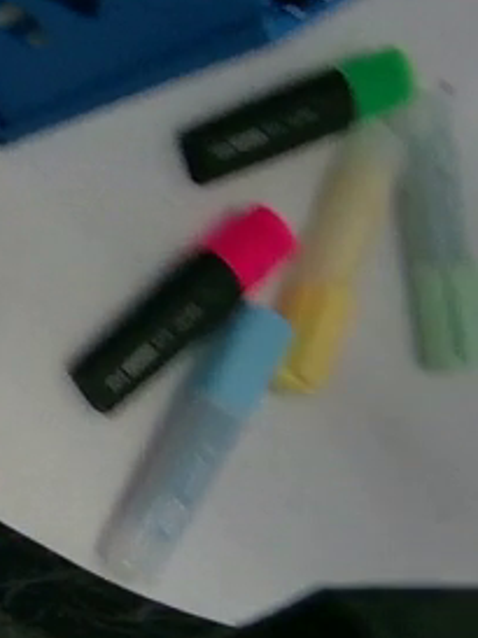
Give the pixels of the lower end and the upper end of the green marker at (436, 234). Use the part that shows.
(450, 371) and (422, 95)
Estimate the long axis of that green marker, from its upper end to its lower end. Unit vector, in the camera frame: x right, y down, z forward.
[0.09, 1.00, 0.02]
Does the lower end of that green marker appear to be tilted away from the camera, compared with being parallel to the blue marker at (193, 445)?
Yes
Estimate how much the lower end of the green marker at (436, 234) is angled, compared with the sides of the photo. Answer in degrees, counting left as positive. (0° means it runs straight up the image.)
-6
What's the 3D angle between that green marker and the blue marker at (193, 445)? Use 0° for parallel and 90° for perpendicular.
36°
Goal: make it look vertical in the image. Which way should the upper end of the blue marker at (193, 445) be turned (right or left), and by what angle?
Turn it 29° left
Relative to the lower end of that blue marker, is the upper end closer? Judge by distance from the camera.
No
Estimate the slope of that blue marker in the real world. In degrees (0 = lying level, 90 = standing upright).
6°
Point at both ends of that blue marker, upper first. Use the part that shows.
(269, 310) and (119, 576)
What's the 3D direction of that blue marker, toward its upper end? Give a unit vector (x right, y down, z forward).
[0.42, -0.86, 0.30]
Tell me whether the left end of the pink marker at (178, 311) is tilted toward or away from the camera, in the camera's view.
Toward
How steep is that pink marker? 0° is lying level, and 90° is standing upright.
2°
